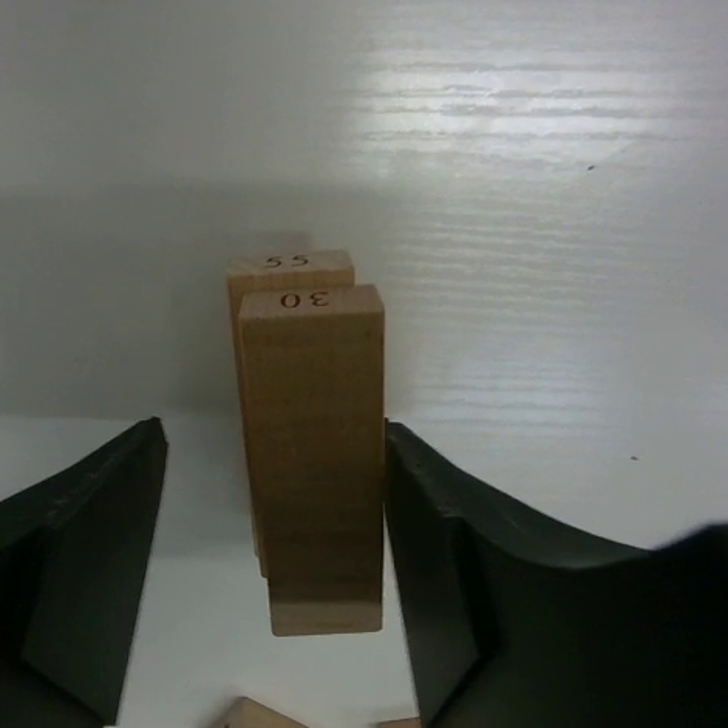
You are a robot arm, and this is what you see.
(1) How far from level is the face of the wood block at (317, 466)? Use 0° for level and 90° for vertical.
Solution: 2°.
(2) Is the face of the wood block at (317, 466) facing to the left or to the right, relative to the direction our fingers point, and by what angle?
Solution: Right by 3°.
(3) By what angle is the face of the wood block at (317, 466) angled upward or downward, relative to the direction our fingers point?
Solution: Up by 25°.
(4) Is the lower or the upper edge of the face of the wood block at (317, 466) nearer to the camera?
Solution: Upper.
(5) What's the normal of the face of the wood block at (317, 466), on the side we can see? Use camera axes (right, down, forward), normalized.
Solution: x=0.15, y=0.42, z=-0.89
